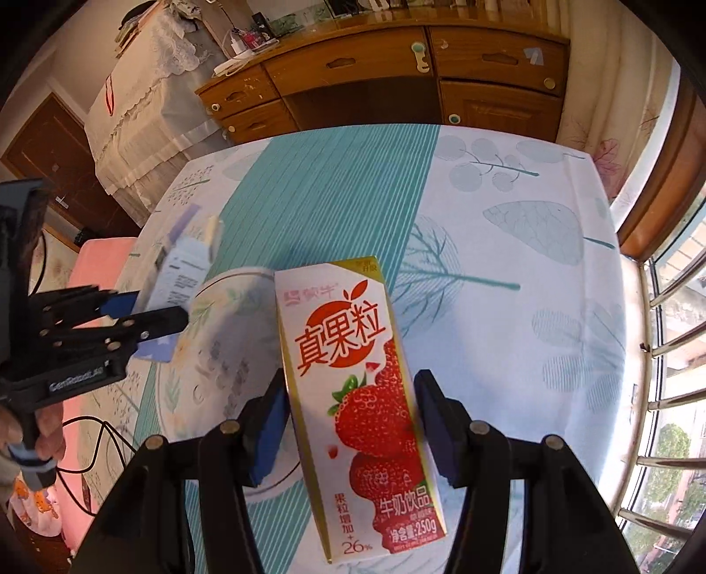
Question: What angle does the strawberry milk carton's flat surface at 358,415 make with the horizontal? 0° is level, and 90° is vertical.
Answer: 17 degrees

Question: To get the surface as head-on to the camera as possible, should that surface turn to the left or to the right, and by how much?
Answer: 0 degrees

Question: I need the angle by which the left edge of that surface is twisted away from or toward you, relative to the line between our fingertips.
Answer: 1 degree away from me

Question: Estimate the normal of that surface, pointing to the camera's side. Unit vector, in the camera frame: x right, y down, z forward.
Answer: x=-0.01, y=-0.48, z=-0.88

